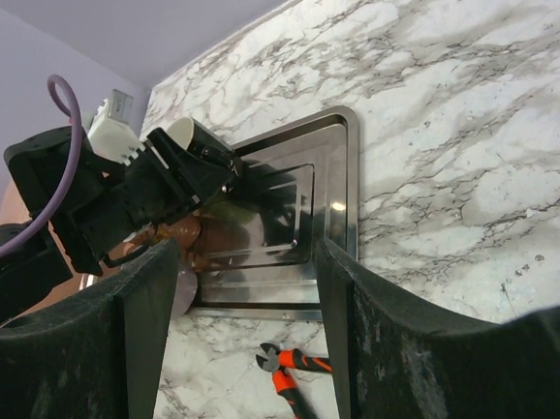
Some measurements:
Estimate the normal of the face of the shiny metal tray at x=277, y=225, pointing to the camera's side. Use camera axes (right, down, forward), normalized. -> x=-0.63, y=-0.30, z=-0.72
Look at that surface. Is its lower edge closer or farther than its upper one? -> Closer.
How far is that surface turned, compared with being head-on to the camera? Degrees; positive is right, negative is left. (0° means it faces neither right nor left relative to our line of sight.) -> -41
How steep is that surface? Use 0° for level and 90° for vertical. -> 0°.
